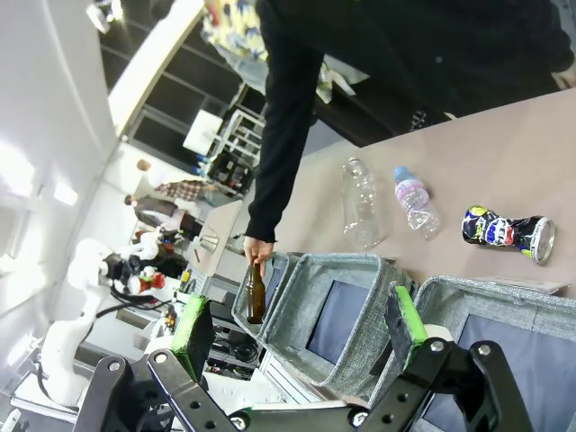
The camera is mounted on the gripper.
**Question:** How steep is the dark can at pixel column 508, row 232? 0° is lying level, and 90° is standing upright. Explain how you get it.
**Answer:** Ends: right column 554, row 242; left column 462, row 223
Axis, left to right (right, down, forward): (0.32, 0.12, -0.94)
Up: (-0.83, -0.42, -0.36)
Result: 1°.

